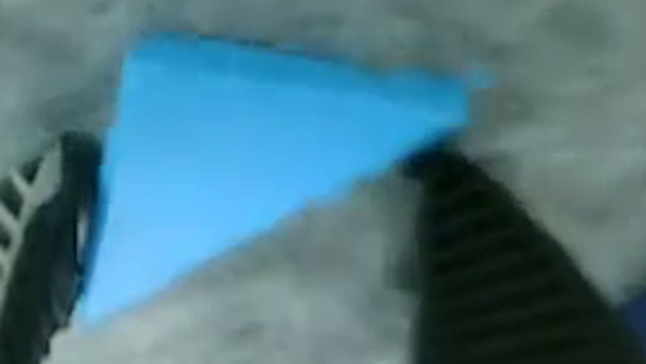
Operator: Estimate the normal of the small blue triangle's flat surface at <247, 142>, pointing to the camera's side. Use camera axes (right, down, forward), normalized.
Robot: (0.12, 0.59, -0.80)
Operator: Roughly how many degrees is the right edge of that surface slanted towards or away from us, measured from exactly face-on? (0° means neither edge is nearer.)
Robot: 4° away from us.
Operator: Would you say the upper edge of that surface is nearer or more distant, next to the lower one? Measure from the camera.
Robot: Nearer.
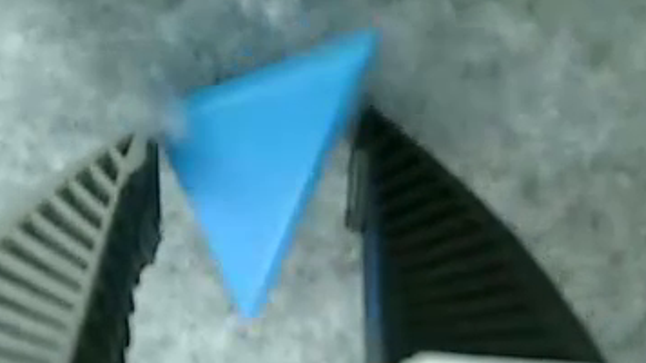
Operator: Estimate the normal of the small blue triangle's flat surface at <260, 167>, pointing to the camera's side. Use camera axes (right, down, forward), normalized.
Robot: (-0.20, 0.31, -0.93)
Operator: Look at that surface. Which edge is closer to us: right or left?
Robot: The right edge.
